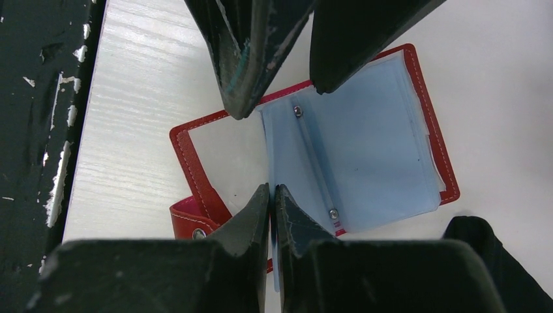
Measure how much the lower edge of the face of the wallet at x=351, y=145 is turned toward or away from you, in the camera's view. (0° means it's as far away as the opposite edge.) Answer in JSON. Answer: {"direction": "away", "degrees": 3}
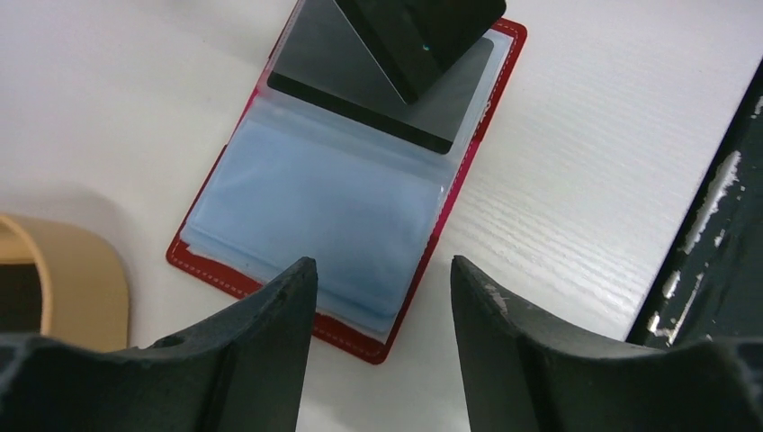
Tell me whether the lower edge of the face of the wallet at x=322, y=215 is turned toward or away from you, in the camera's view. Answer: Toward.
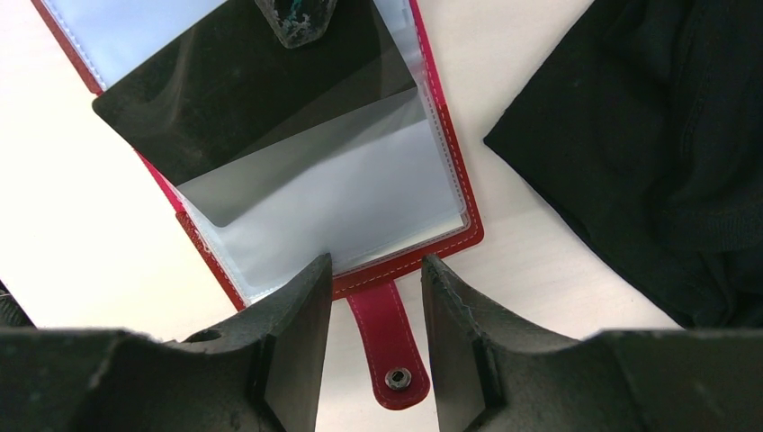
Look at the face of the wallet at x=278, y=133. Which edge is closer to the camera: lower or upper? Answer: Upper.
